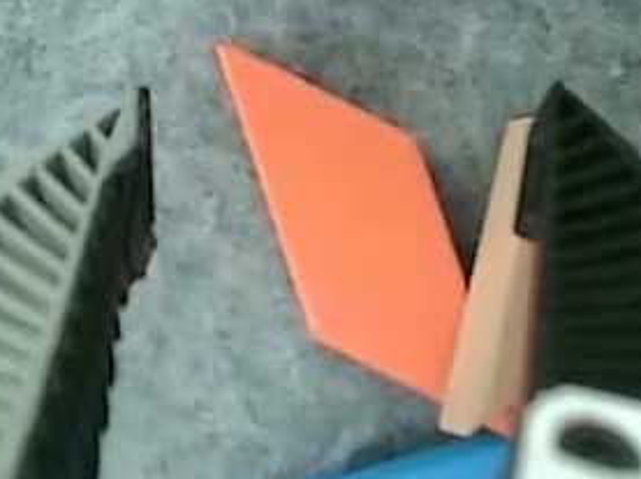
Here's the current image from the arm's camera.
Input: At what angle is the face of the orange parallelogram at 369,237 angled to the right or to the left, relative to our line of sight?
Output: 4 deg to the right.
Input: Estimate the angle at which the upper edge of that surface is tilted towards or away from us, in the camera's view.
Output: 8 deg towards us.
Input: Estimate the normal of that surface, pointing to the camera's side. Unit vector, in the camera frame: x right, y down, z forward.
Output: [0.02, 0.14, -0.99]
